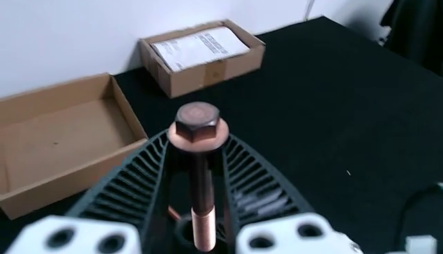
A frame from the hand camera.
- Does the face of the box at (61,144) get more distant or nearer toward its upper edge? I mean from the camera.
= more distant
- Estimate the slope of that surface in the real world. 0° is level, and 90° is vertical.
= 1 degree
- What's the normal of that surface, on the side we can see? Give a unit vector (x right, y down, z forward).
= [0.08, -0.69, -0.72]
